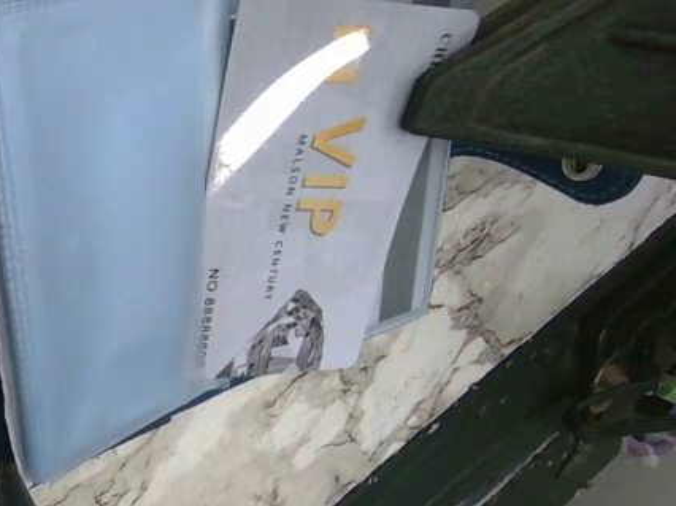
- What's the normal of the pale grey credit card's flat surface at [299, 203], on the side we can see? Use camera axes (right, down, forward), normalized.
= [0.69, 0.25, -0.68]
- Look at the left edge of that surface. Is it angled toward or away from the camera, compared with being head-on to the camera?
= toward
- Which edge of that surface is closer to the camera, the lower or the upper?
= upper
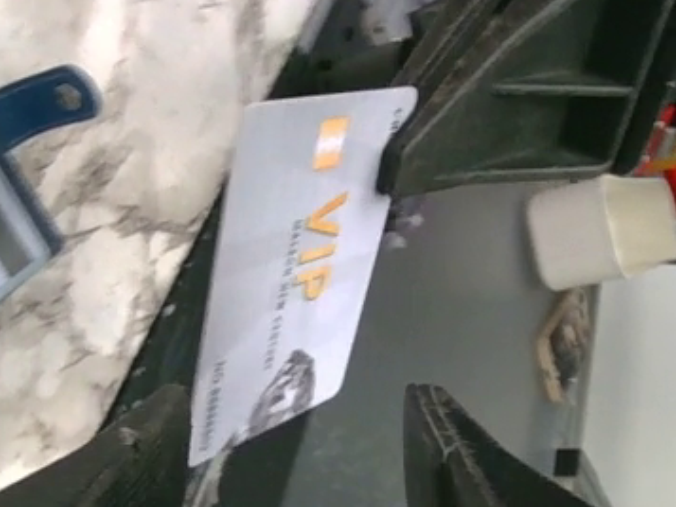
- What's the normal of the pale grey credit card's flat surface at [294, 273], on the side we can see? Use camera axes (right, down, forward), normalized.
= [0.72, 0.43, -0.54]
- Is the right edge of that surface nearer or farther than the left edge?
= farther
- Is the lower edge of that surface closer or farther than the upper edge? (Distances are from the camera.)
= farther
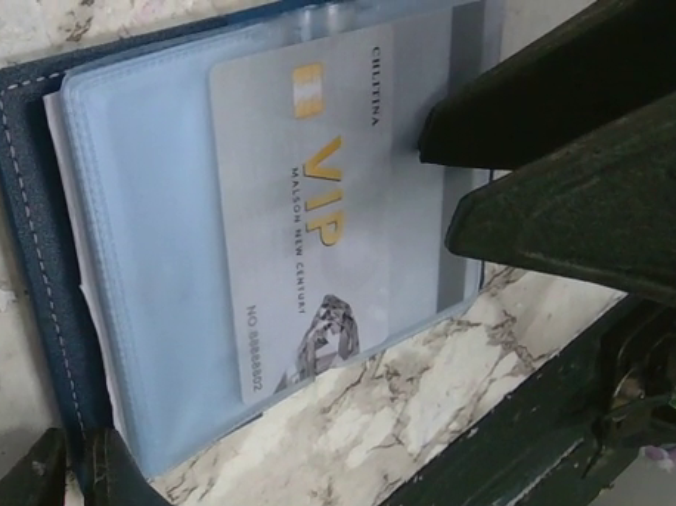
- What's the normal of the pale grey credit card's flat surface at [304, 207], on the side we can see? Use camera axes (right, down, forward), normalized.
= [0.73, 0.21, -0.65]
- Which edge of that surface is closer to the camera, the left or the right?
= left
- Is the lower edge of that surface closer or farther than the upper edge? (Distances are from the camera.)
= farther
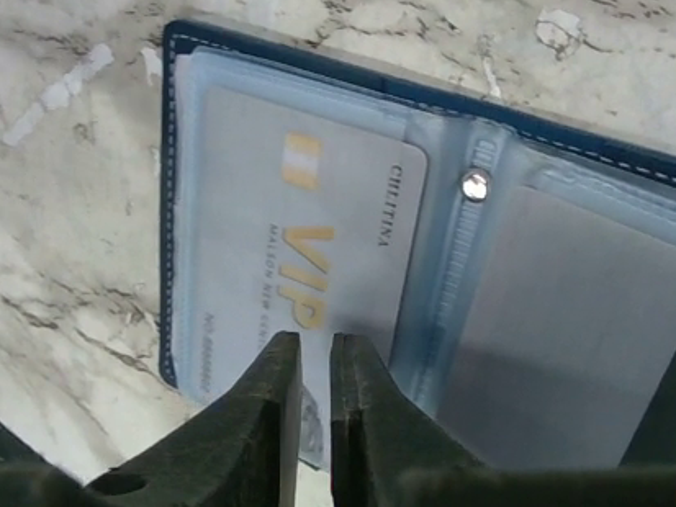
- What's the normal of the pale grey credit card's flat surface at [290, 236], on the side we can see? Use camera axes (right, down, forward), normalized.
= [-0.48, 0.35, -0.80]
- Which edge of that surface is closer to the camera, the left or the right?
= right
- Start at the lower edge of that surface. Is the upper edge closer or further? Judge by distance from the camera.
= closer
